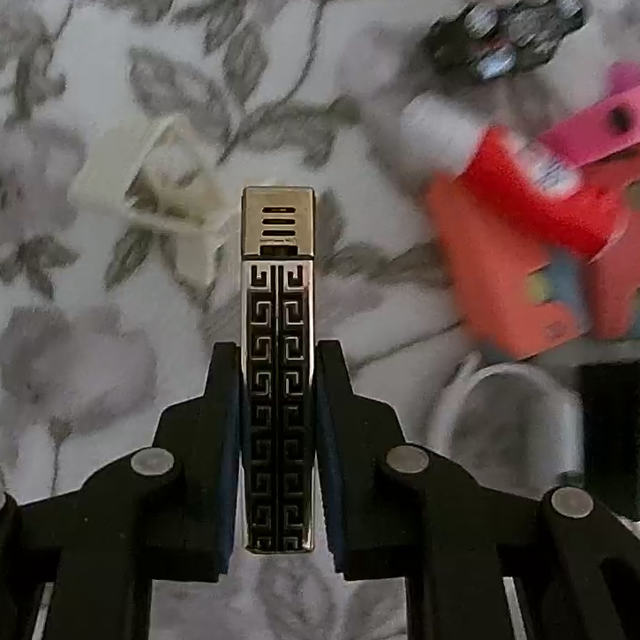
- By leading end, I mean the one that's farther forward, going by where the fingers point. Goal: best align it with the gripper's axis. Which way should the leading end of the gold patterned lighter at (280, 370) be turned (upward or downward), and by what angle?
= turn it down by 63°
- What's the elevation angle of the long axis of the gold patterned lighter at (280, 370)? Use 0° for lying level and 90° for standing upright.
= 5°
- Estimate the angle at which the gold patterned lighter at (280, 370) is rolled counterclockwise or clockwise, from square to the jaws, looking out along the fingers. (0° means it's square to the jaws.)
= CCW by 1°
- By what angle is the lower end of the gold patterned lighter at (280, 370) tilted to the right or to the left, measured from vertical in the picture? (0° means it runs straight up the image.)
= right by 1°
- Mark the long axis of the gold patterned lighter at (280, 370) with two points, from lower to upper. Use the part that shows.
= (282, 552) and (277, 186)
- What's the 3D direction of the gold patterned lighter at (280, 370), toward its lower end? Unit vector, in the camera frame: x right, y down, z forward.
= x=0.02, y=1.00, z=-0.01
